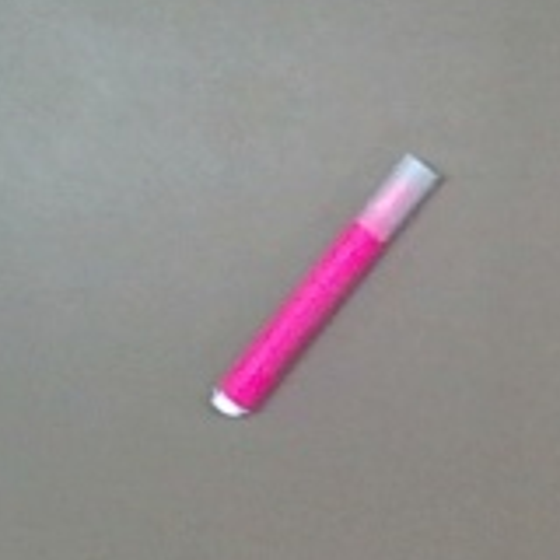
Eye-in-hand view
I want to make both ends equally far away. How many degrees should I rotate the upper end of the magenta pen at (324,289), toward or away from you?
turn it away from me by 4 degrees
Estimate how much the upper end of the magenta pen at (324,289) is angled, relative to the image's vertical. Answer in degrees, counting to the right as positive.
39
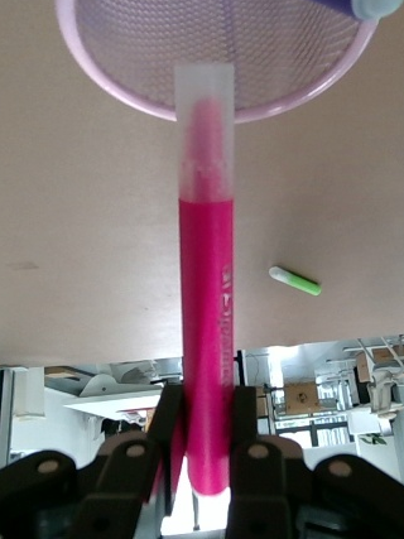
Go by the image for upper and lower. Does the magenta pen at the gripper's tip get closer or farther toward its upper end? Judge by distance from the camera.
closer
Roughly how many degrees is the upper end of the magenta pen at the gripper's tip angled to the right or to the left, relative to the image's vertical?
left by 1 degree
